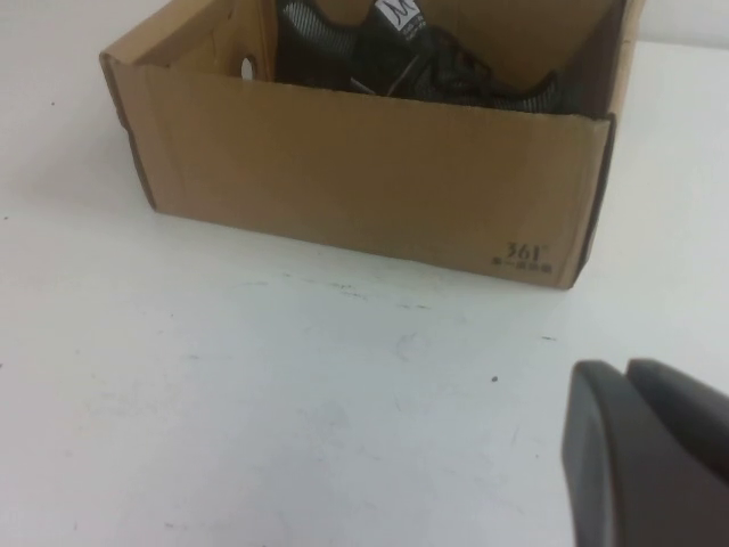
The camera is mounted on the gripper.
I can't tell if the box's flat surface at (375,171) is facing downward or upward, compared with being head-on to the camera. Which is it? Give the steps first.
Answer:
Normal (right, down, forward): [-0.34, 0.67, -0.66]
Result: downward
